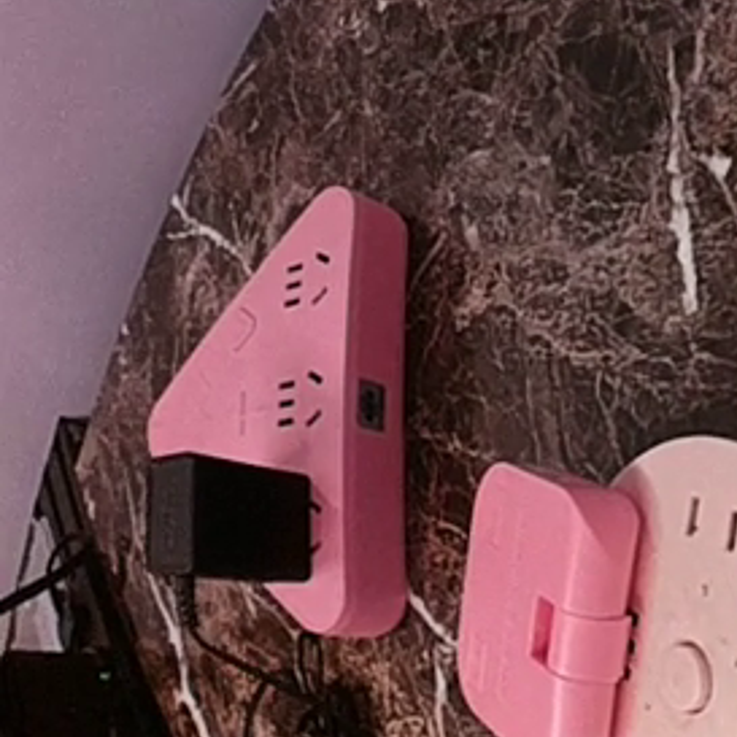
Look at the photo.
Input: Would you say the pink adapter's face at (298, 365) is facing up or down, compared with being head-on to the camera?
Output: Up
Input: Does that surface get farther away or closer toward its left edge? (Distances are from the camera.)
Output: Farther away
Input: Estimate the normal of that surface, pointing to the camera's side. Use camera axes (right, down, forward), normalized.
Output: x=-0.68, y=-0.21, z=-0.70
